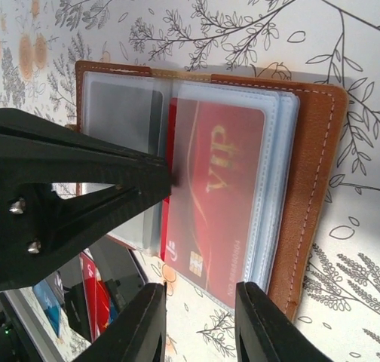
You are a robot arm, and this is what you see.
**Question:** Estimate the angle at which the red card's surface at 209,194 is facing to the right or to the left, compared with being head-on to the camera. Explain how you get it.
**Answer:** Normal (right, down, forward): [-0.72, 0.14, -0.68]
Result: 44° left

